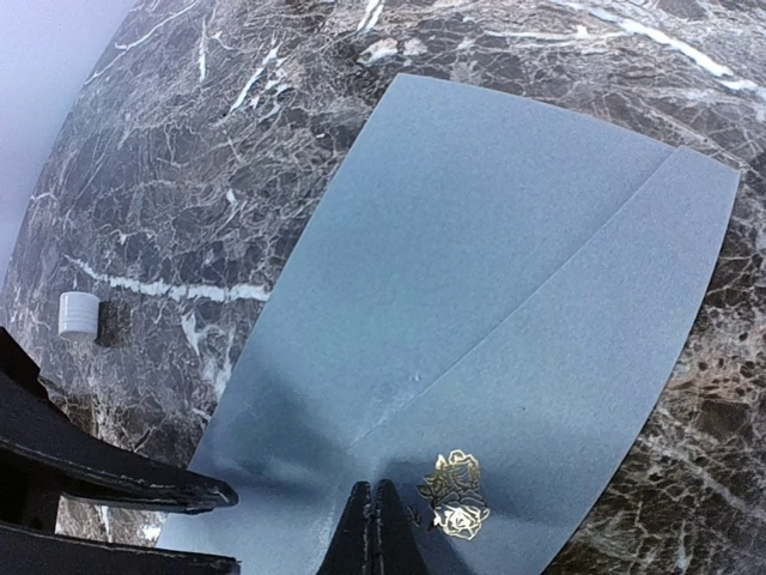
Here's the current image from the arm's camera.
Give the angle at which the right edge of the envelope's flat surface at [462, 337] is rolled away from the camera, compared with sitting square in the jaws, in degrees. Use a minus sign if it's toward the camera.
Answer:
-28
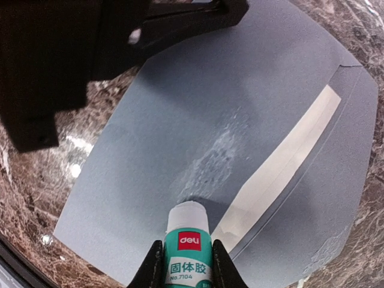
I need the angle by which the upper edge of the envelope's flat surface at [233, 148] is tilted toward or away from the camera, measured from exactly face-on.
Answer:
8 degrees toward
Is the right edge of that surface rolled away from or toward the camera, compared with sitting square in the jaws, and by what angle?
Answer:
4 degrees toward
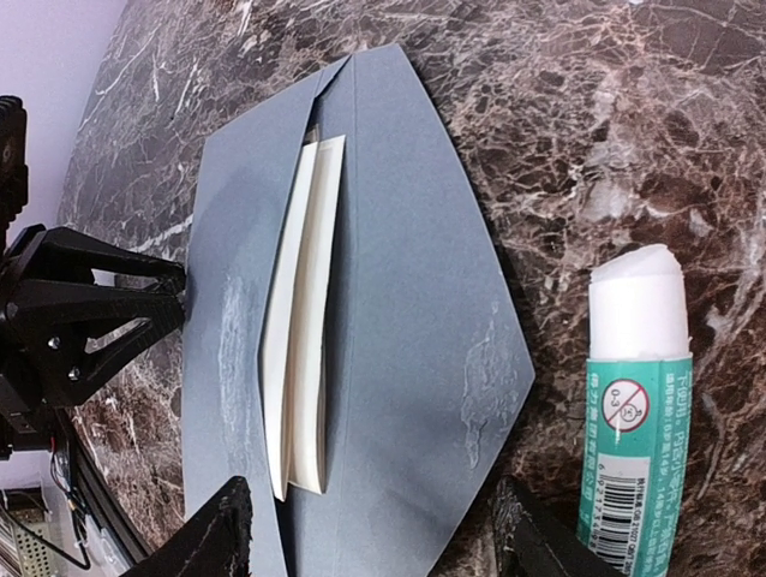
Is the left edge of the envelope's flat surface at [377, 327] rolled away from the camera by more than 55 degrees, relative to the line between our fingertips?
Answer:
no
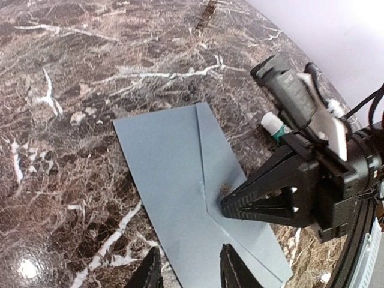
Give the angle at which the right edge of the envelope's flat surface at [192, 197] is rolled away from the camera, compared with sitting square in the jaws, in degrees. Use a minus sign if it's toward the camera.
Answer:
21
